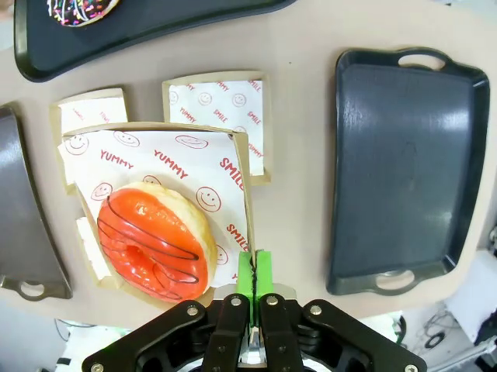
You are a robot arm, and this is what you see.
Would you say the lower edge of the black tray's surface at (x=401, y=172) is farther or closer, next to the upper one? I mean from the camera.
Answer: Farther.
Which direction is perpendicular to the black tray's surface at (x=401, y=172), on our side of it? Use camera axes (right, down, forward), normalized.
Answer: [0.02, 0.35, -0.94]
